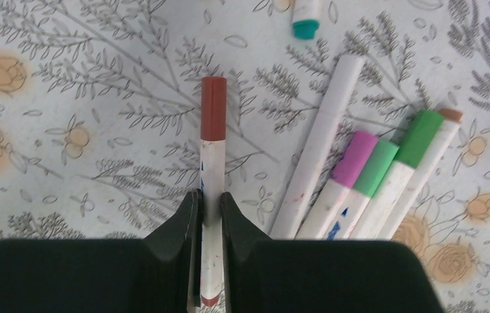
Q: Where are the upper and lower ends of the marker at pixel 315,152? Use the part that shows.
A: 352,55 and 280,241
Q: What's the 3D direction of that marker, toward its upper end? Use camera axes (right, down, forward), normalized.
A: (0.33, -0.94, -0.09)
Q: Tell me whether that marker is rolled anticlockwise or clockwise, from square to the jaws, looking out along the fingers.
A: clockwise
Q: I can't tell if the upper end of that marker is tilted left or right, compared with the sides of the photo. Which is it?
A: right
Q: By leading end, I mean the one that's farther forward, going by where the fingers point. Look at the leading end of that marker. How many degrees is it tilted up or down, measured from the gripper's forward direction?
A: 48 degrees up
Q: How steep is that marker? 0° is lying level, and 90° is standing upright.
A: 1 degree
